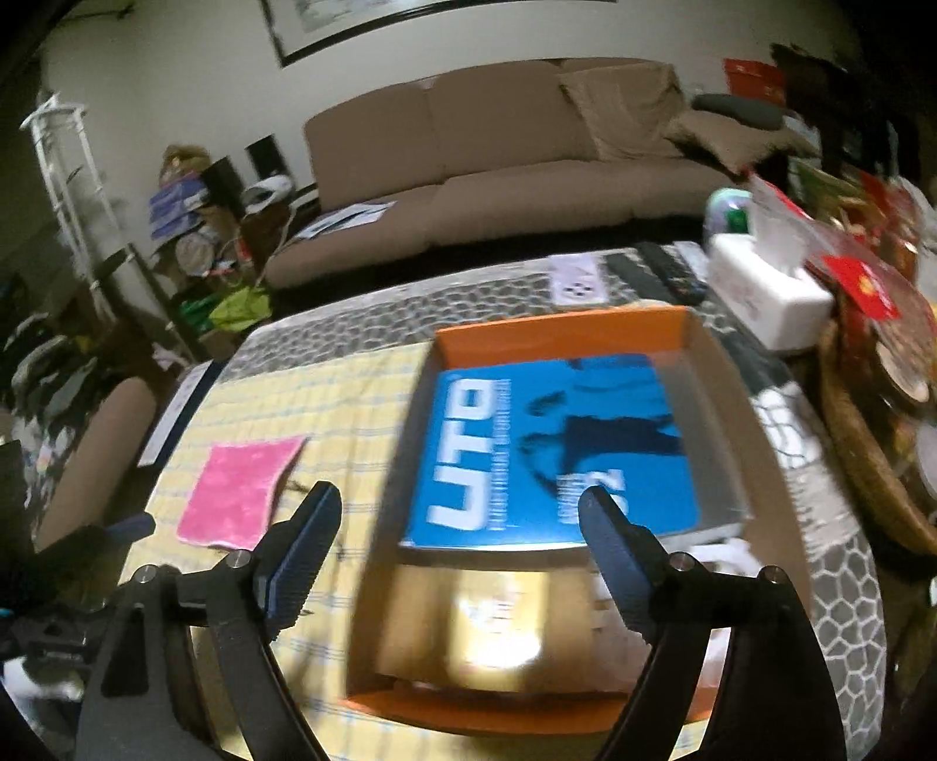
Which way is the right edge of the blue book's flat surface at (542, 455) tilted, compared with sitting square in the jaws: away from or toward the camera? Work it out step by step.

Normal (right, down, forward): x=-0.22, y=-0.71, z=-0.67
Line between the fingertips: x=1.00, y=0.00, z=0.03
Result: Toward

